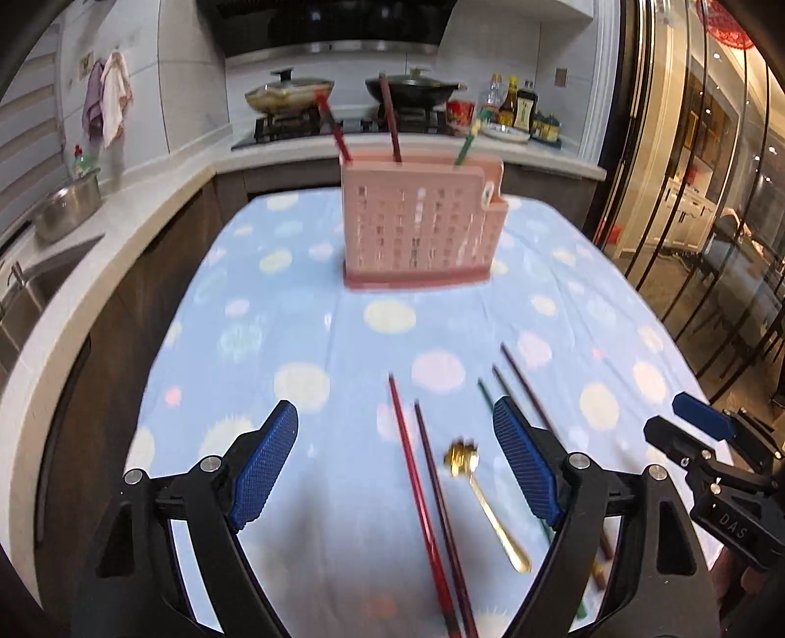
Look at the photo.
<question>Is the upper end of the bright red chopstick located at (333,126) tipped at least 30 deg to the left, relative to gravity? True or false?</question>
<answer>false</answer>
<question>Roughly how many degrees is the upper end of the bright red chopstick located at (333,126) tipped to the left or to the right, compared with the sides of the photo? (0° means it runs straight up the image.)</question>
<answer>24 deg left</answer>
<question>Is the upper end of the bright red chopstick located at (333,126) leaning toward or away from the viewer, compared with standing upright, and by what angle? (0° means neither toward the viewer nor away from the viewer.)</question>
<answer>14 deg toward</answer>
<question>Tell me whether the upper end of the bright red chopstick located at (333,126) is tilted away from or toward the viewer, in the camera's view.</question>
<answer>toward</answer>
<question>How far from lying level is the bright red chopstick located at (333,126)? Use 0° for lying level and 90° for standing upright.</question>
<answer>66 deg</answer>
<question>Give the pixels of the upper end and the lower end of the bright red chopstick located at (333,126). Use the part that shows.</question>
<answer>(317,91) and (349,162)</answer>
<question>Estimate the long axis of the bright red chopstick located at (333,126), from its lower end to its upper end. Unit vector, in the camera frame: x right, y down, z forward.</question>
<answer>(-0.25, -0.46, -0.85)</answer>
